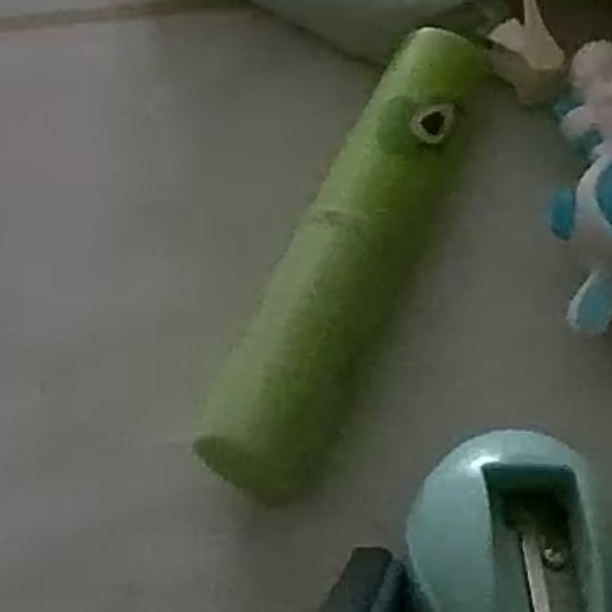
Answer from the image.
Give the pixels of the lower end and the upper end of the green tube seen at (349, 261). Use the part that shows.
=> (242, 495) and (460, 30)
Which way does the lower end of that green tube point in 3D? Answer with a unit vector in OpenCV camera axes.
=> x=-0.39, y=0.82, z=-0.42
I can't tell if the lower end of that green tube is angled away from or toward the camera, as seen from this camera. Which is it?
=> Toward.
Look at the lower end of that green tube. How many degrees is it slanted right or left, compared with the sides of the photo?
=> Left by 25 degrees.
